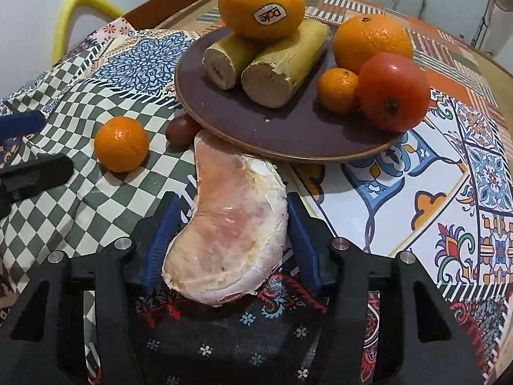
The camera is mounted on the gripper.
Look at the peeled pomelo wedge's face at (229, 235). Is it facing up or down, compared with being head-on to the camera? Up.
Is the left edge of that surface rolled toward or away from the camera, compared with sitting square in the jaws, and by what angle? Away from the camera by 4°.
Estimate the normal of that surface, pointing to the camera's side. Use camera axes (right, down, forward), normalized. [0.01, -0.65, -0.76]
